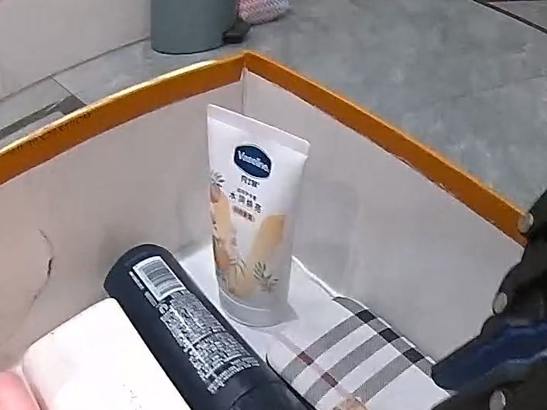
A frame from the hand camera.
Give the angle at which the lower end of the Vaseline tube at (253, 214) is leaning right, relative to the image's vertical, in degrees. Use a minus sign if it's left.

-2

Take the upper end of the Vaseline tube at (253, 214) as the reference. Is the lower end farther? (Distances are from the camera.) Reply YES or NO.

YES

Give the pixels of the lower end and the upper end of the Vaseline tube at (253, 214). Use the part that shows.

(252, 327) and (261, 102)

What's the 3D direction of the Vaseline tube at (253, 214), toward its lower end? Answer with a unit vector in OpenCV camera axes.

x=-0.03, y=0.88, z=0.48

